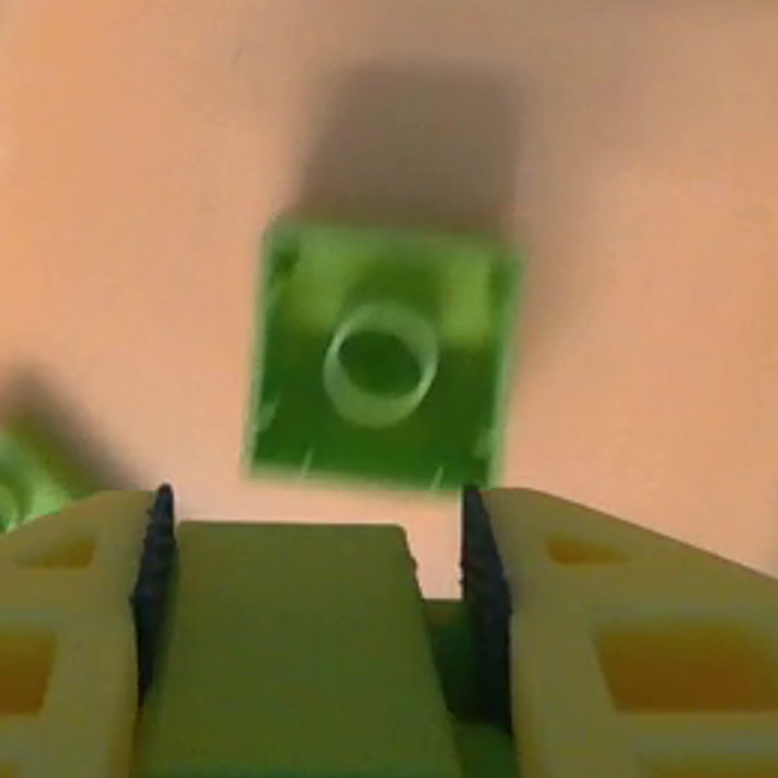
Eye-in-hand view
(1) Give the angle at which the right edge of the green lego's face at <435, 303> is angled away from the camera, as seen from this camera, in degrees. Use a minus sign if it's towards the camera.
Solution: 0
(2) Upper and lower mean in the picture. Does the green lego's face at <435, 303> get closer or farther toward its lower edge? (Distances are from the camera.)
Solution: Farther
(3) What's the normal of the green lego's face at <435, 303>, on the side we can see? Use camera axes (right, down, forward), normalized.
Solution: (-0.04, 0.26, -0.97)
